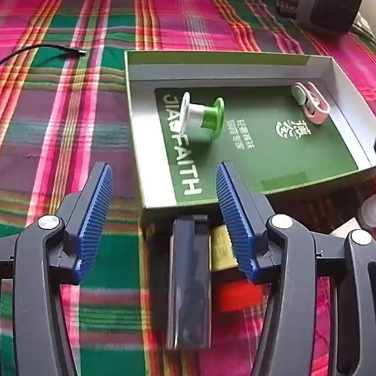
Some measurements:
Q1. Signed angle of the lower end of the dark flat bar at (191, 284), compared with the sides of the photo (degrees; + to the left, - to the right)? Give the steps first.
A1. Ends: lower (189, 351); upper (191, 215)
Result: 1

